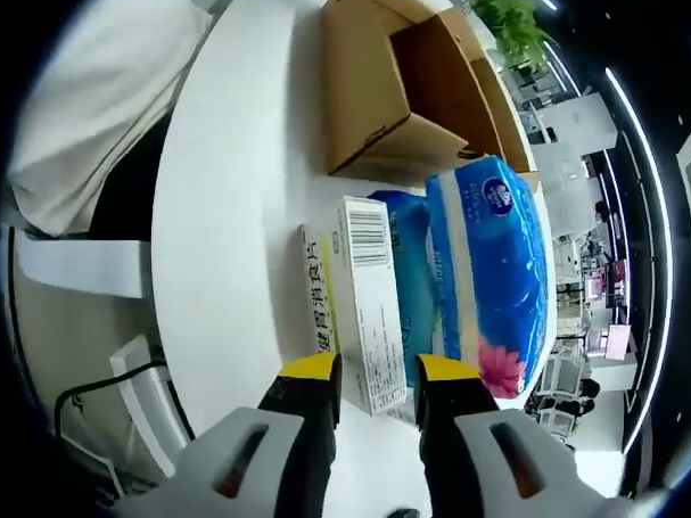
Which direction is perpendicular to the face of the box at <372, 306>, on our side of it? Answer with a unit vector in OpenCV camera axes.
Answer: [0.47, -0.11, -0.87]
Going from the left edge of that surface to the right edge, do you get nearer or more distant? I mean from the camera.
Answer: More distant
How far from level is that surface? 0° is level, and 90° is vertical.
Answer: 4°
